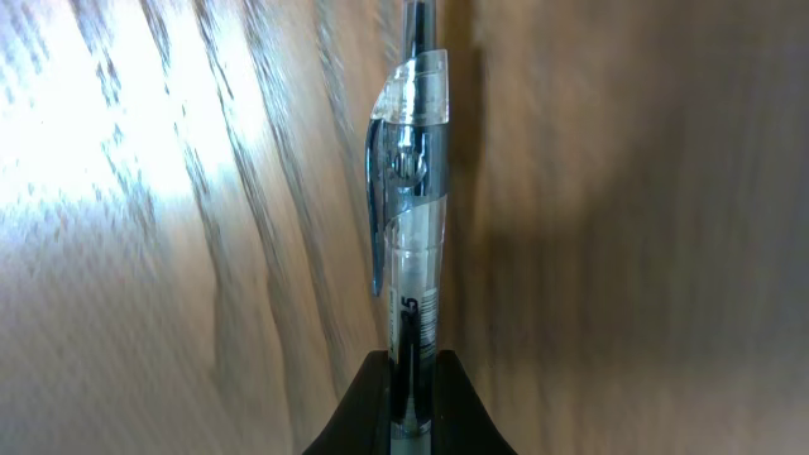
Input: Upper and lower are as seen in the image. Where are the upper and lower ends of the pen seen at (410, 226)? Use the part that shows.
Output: (412, 0) and (409, 450)
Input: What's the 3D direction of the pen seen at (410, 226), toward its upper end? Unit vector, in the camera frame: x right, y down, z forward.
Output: (0.00, -0.98, -0.19)
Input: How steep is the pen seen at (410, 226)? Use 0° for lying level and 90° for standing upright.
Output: 12°
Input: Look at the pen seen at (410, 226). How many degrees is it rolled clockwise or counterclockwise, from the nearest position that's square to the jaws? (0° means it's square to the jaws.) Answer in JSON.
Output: {"direction": "none", "degrees": 0}
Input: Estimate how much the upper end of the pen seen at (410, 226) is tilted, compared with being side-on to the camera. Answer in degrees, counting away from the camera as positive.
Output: -14
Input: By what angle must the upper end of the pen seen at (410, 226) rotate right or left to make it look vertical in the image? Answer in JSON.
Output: {"turn": "none", "degrees": 0}
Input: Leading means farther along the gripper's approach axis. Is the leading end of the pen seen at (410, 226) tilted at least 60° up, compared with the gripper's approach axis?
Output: yes
